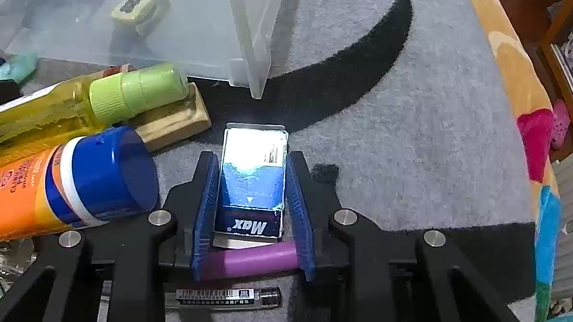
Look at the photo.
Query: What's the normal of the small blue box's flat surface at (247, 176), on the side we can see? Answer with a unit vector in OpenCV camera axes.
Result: [0.00, -0.25, -0.97]
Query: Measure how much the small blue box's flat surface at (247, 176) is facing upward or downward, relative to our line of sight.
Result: 12 deg up
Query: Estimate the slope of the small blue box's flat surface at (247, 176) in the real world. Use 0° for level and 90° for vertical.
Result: 5 deg
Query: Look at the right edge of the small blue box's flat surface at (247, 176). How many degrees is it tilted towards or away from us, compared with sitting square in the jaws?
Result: 7 deg towards
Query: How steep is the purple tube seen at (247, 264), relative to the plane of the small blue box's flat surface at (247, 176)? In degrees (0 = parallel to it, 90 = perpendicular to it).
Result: 2 deg
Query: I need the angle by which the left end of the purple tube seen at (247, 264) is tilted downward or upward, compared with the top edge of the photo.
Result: 7 deg down
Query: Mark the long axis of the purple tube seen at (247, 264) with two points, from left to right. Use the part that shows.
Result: (195, 269) and (298, 255)
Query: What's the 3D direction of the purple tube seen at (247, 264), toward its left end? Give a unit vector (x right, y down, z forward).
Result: [-0.98, 0.18, -0.08]
